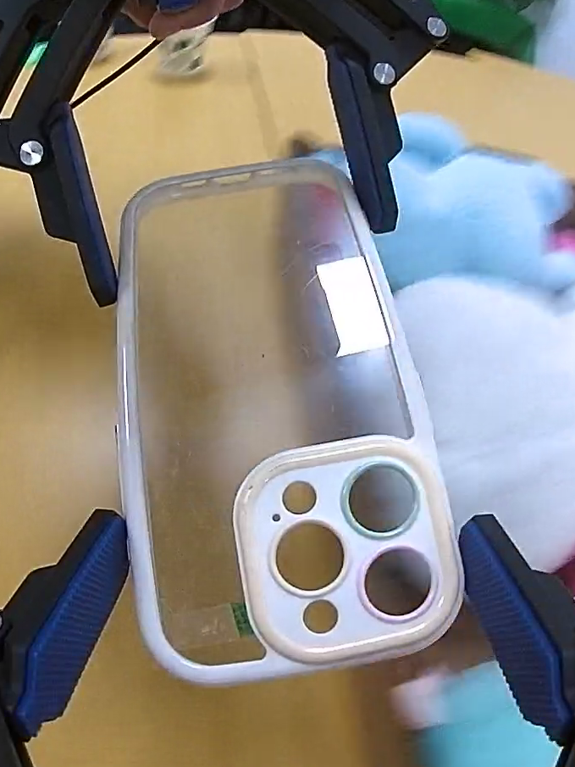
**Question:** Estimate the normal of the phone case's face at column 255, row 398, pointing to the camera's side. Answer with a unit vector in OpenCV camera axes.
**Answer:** (-0.05, -0.41, -0.91)

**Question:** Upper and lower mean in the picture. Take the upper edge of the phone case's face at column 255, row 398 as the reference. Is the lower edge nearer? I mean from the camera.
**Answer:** yep

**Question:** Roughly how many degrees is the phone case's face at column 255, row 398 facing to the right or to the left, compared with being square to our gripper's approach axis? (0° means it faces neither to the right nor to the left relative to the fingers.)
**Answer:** to the left by 3°

